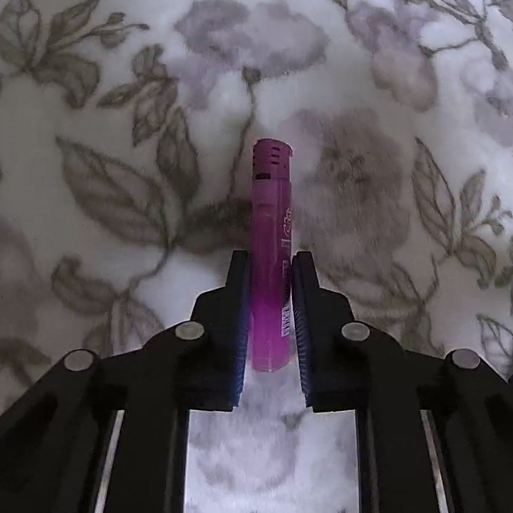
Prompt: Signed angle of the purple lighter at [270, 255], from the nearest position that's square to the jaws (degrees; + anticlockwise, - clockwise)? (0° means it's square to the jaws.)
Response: -1

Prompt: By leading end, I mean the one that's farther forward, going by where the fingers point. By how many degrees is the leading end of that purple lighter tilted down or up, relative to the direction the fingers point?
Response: up by 61 deg

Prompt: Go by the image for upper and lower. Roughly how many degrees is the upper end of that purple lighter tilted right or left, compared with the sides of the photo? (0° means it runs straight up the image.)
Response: right by 1 deg

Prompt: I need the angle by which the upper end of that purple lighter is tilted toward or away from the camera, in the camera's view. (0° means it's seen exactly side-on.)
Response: 0 deg

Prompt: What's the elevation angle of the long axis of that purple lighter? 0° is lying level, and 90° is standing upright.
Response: 1 deg

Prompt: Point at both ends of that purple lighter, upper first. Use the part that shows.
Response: [273, 138] and [267, 371]

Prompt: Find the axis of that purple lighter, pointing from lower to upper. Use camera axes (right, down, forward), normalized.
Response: [0.03, -1.00, -0.01]

